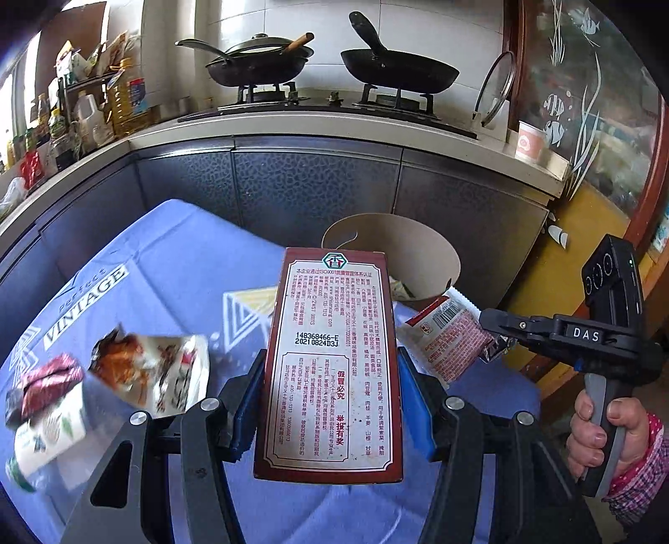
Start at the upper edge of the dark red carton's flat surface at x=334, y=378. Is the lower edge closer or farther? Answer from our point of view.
Closer.
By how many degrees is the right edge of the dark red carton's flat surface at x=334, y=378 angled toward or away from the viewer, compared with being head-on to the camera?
3 degrees away from the viewer.
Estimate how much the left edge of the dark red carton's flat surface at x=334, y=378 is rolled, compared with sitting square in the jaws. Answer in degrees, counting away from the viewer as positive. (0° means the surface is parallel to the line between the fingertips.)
-2
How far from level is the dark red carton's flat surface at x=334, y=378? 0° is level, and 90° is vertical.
6 degrees.
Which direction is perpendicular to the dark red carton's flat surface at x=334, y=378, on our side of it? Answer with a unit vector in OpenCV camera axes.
[0.05, -0.65, -0.76]
